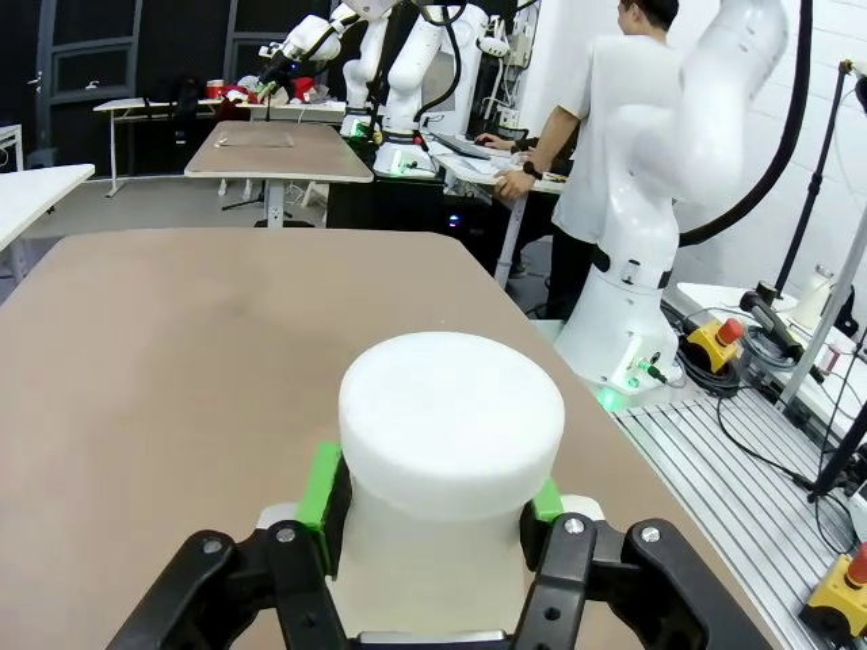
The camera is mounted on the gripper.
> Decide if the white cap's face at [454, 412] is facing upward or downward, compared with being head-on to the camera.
Up
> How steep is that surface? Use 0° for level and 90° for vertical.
6°
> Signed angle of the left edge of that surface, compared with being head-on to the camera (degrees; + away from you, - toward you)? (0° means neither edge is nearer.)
-7
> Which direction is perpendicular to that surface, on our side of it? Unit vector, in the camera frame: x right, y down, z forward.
x=0.06, y=-0.85, z=-0.52
